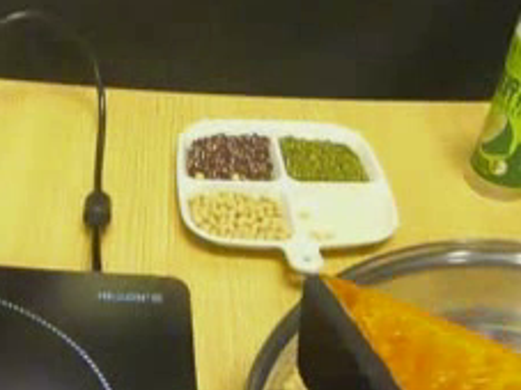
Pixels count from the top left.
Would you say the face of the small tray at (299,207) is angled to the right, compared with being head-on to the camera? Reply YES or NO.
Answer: YES
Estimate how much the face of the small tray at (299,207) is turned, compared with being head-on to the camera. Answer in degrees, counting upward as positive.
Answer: 48
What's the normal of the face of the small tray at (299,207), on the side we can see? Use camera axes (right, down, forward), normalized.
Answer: (0.12, -0.75, -0.66)
